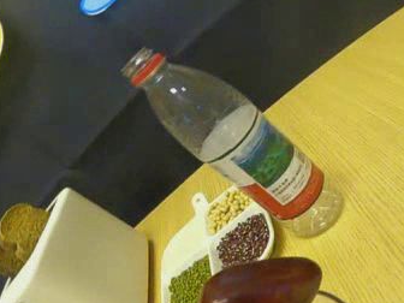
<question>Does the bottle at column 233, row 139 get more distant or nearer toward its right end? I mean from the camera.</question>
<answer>More distant.</answer>
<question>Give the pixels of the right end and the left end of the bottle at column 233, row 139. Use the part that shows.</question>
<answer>column 329, row 226 and column 134, row 56</answer>
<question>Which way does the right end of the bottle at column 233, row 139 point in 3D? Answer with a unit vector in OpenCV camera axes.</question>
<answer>(0.71, 0.68, 0.19)</answer>
